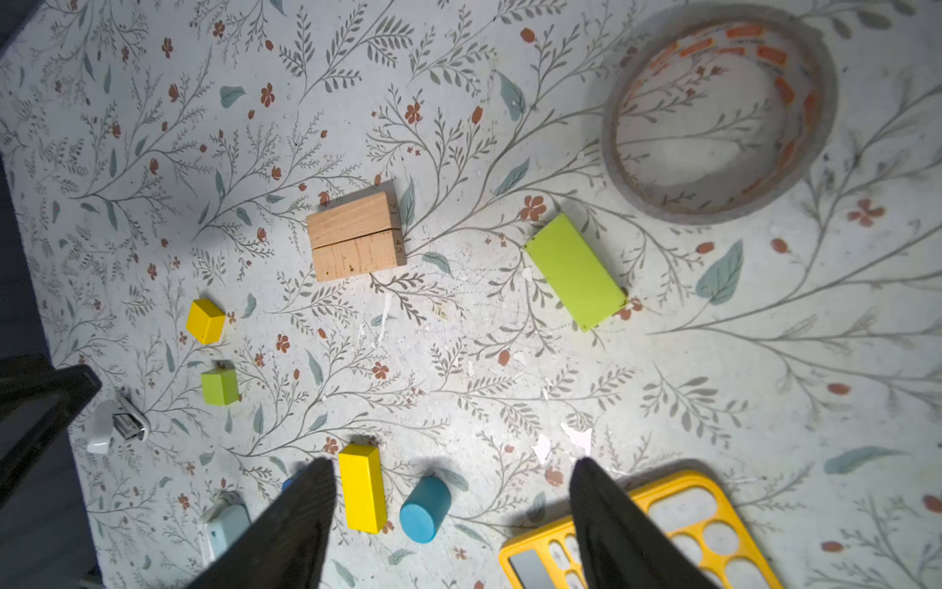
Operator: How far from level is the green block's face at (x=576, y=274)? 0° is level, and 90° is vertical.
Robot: 2 deg
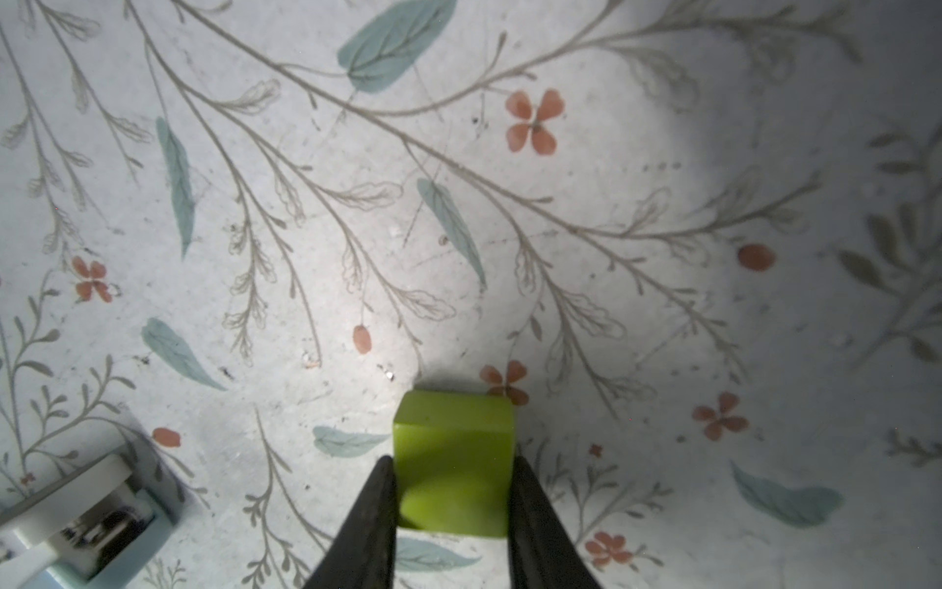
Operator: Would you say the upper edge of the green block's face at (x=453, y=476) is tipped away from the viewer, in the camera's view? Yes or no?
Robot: no
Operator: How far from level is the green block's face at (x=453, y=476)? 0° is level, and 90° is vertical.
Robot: 4 deg
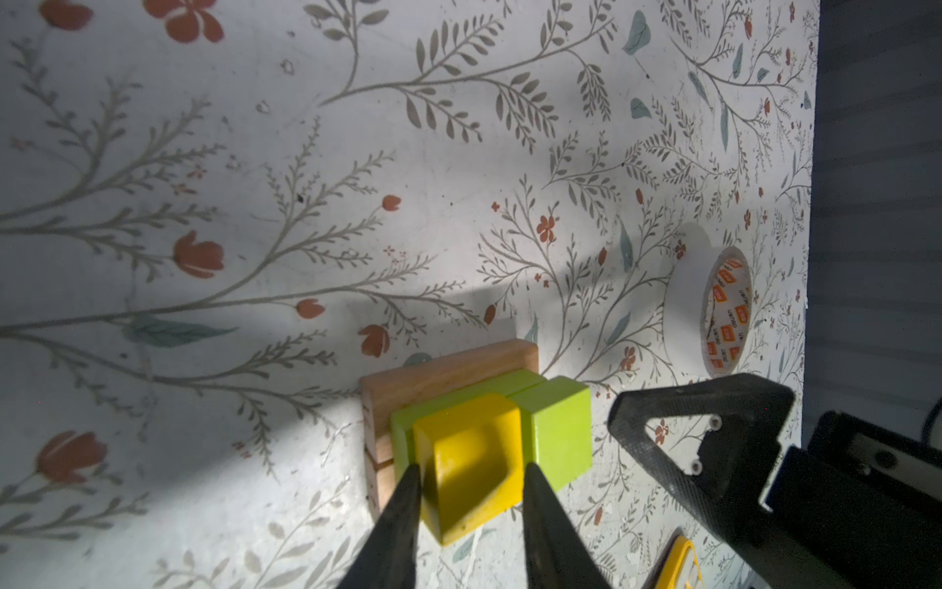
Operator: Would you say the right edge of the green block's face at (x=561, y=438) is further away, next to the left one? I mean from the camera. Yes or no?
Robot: yes
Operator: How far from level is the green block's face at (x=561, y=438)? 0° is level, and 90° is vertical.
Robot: 2 deg
